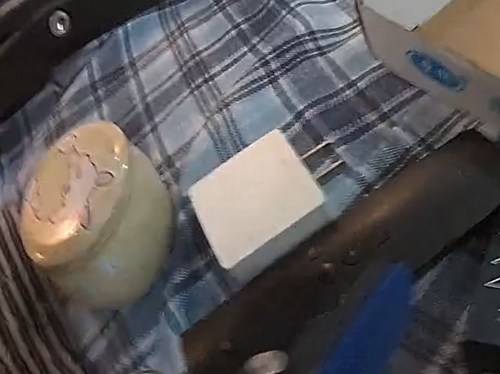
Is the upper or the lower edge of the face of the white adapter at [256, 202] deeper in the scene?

Upper.

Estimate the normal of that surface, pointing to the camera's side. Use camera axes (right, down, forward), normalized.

x=-0.38, y=-0.54, z=-0.75

